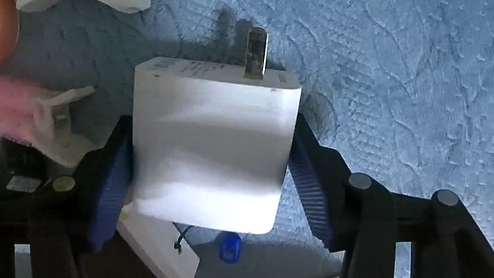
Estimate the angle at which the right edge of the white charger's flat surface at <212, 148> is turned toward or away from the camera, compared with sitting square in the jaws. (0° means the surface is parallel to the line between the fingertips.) 7° toward the camera.
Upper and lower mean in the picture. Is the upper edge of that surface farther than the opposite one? No.
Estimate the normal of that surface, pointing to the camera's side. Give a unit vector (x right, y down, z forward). [-0.01, 0.36, -0.93]
